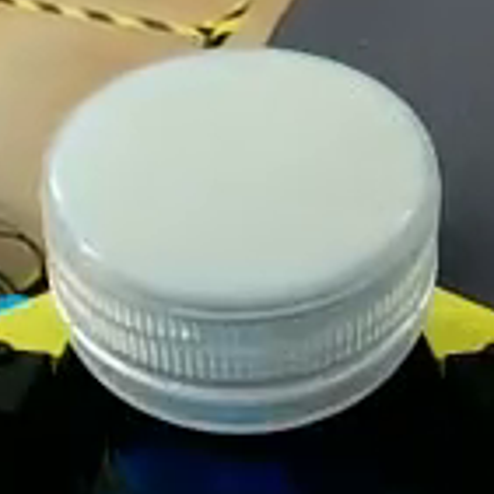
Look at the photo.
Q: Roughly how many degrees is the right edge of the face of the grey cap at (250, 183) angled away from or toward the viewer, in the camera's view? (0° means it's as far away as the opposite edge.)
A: 1 deg toward
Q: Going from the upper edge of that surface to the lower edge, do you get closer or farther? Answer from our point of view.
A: closer
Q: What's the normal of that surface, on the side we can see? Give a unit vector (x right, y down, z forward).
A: x=-0.01, y=-0.56, z=-0.83
